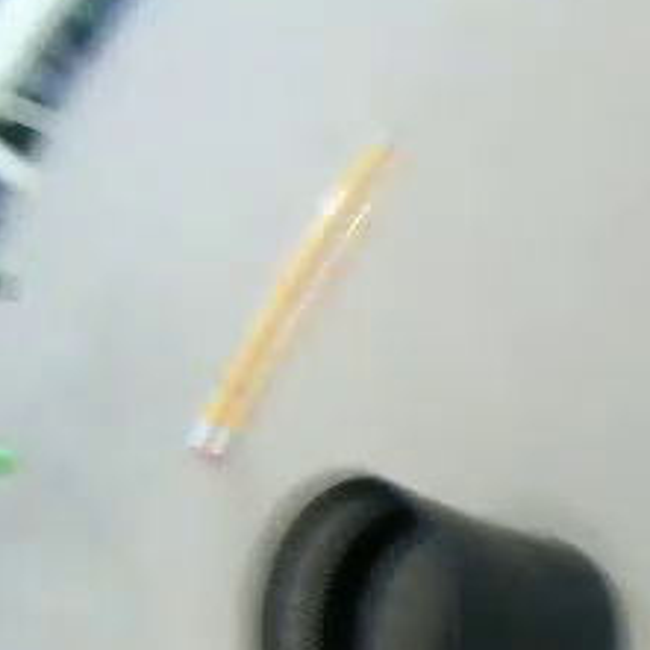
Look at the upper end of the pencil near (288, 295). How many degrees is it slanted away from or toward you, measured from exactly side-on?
toward by 4 degrees

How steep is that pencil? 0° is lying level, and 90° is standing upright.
1 degree

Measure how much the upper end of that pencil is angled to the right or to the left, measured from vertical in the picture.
right by 31 degrees

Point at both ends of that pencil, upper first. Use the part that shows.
(385, 144) and (201, 451)

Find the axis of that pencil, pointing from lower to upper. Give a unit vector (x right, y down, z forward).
[0.52, -0.85, -0.07]

